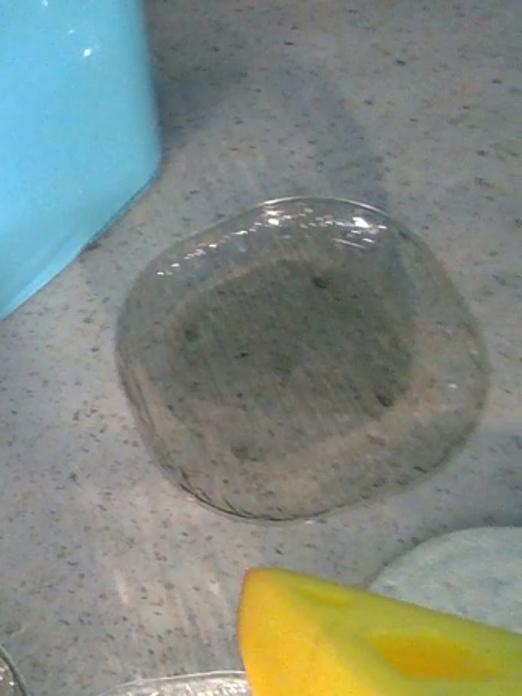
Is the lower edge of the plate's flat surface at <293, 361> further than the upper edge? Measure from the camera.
Nope.
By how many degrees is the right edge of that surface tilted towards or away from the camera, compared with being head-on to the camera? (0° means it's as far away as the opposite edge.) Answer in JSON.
{"direction": "away", "degrees": 2}
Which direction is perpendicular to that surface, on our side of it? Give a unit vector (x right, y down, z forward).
x=-0.01, y=-0.33, z=-0.94
